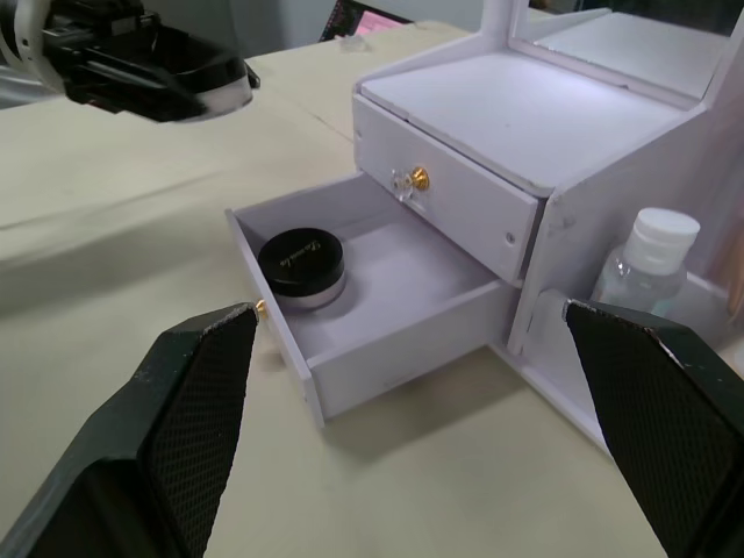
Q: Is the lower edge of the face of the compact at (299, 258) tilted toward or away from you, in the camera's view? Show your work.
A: Normal (right, down, forward): (-0.01, -0.67, -0.75)
Result: Toward me.
